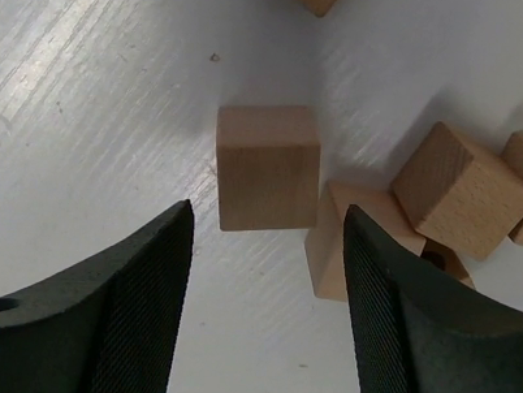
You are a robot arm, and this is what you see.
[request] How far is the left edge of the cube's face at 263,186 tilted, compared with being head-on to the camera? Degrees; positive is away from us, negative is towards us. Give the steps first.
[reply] Normal (right, down, forward): [0.04, 0.38, -0.93]
Result: -3
